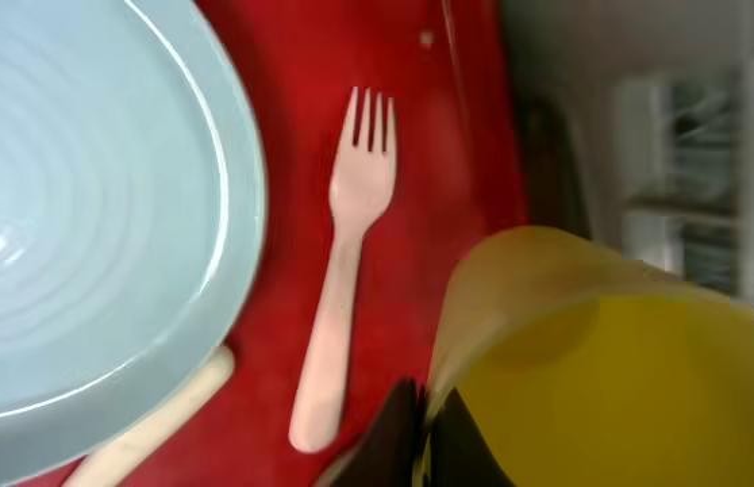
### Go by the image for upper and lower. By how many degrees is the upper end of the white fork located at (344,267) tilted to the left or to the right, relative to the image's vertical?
Right by 12 degrees.

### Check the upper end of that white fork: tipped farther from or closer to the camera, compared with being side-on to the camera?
Closer.

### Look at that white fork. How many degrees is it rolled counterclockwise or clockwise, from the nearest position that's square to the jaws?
CW by 13 degrees.

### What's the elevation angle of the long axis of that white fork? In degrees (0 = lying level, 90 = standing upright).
2 degrees.

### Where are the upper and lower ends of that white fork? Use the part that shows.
(381,93) and (307,452)

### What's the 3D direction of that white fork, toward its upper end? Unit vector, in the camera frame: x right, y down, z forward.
(0.21, -0.95, -0.23)

